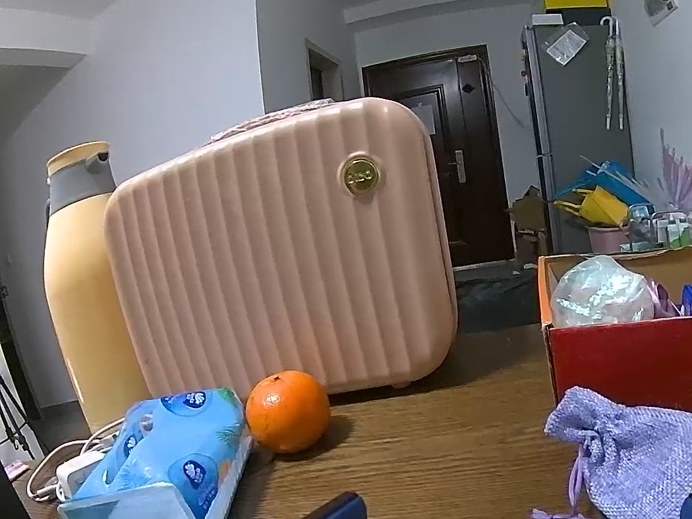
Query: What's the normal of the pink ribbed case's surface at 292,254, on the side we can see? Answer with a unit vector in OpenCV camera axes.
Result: (-0.23, 0.17, -0.96)
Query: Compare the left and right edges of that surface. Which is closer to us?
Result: Right.
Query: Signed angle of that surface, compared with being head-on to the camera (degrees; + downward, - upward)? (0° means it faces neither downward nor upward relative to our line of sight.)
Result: 10
